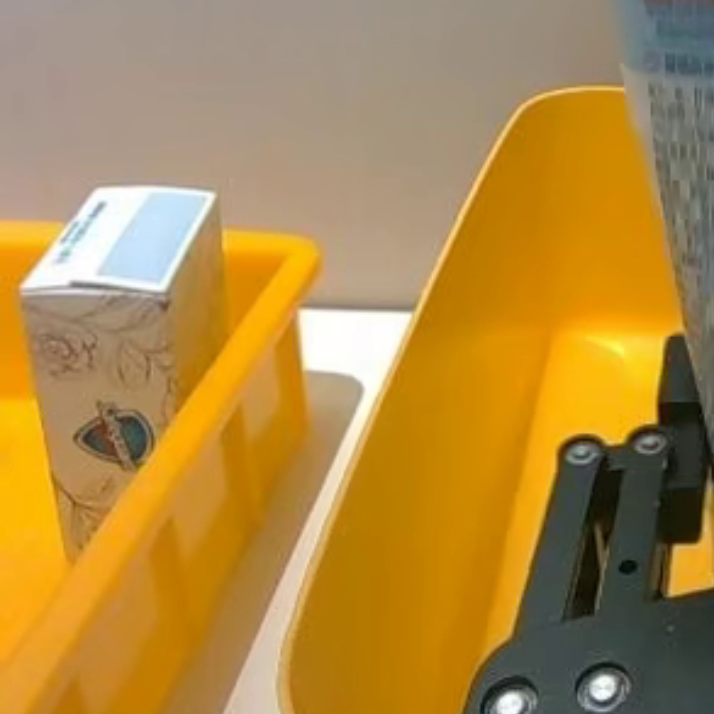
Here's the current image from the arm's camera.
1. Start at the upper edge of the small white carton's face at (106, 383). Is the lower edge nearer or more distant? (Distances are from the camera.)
more distant
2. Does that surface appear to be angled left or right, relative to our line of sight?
left
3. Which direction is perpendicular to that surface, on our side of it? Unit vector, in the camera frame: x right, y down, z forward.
[-0.13, 0.58, -0.81]
